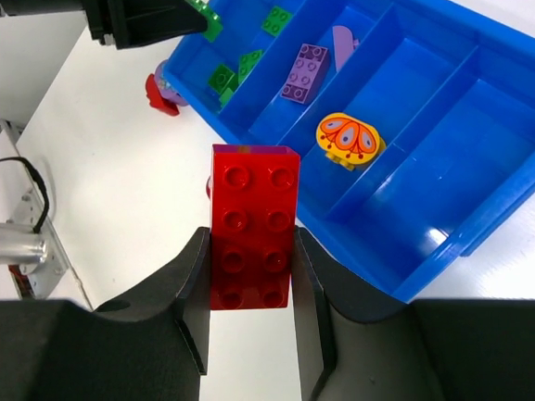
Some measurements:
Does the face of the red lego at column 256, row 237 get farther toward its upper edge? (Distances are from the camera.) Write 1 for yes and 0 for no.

0

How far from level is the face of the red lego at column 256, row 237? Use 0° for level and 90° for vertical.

45 degrees

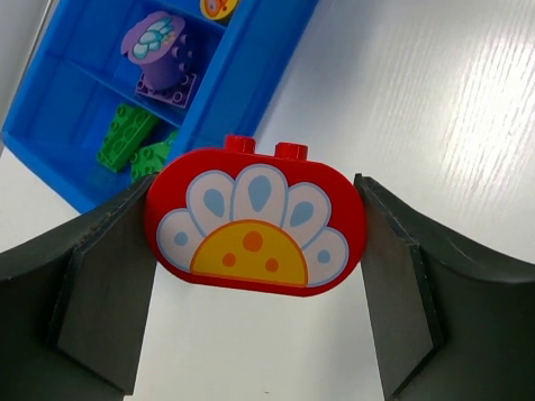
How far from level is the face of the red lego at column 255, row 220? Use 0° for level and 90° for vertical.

30 degrees

